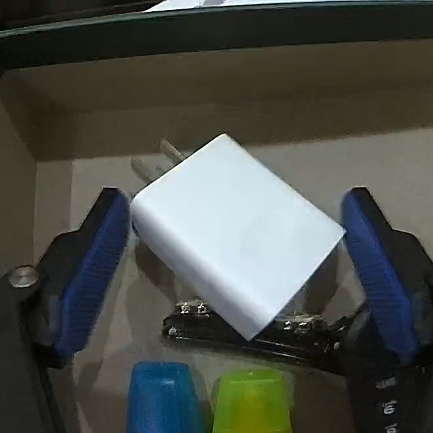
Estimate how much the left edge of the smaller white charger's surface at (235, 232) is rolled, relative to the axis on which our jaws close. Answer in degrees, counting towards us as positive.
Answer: 9
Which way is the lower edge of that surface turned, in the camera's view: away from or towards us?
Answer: Towards.
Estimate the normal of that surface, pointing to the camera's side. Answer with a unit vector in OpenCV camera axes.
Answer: [0.15, -0.42, -0.89]
